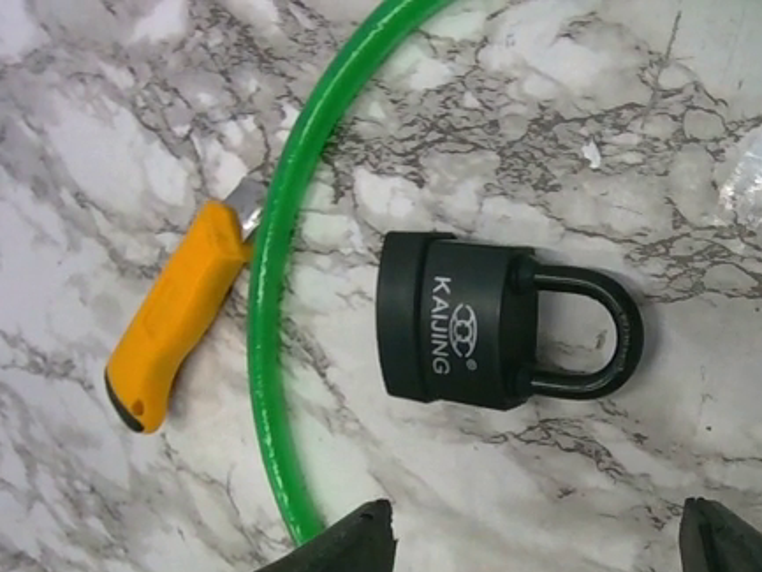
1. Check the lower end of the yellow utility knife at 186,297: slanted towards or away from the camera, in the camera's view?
Away from the camera
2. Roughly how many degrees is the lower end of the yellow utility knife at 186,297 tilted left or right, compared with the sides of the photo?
31° left
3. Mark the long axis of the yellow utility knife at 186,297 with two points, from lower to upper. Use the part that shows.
112,422 and 258,177
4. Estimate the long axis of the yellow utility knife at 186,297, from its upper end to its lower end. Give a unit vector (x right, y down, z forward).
x=-0.54, y=0.71, z=0.45
